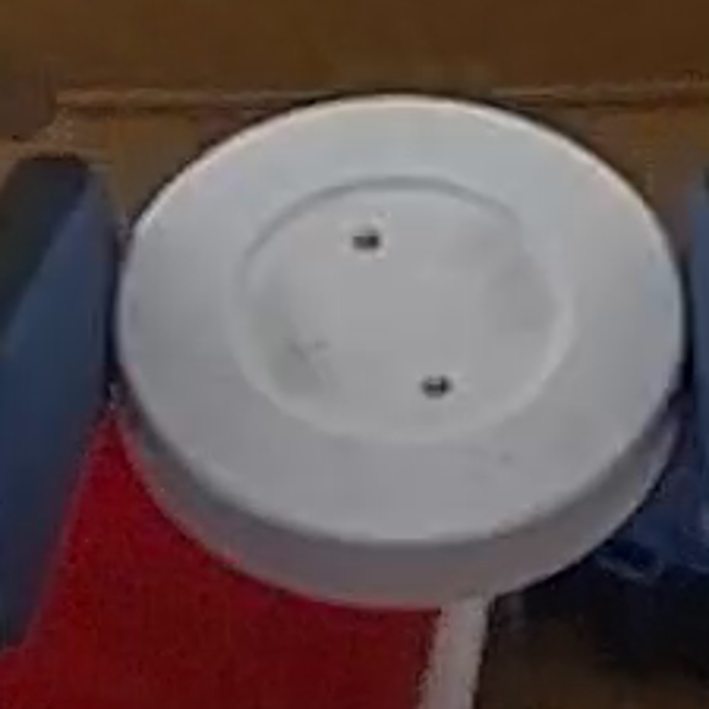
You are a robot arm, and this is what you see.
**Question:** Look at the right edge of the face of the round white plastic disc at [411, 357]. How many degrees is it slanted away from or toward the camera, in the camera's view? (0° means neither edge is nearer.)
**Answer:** 4 deg toward.

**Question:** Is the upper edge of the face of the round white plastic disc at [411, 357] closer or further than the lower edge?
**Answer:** Further.

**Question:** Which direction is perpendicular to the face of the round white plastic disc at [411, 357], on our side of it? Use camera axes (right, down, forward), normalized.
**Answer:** x=-0.07, y=-0.54, z=-0.84

